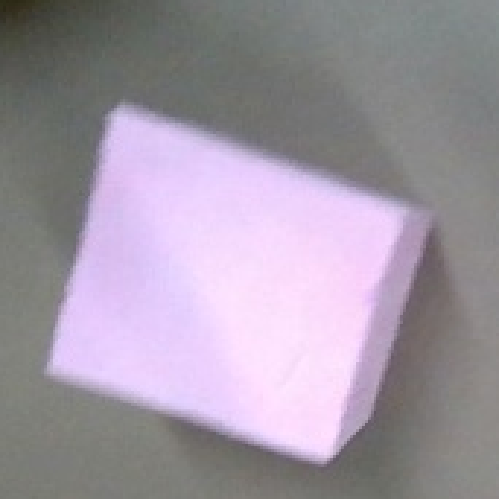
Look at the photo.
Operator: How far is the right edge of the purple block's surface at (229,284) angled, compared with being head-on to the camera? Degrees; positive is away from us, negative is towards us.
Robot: -16
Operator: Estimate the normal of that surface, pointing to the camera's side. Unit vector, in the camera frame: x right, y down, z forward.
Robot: x=-0.26, y=0.02, z=-0.97
